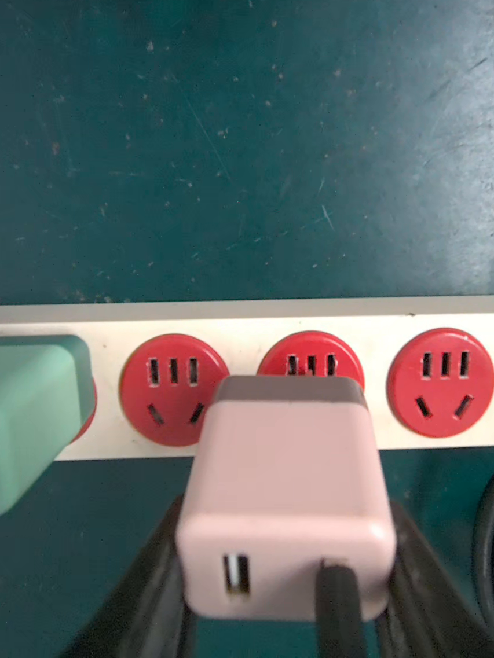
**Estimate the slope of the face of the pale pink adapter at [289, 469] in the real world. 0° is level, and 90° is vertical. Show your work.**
Normal (right, down, forward): [-0.03, -0.86, -0.51]
Up: [-0.05, 0.24, -0.97]
Result: 73 degrees

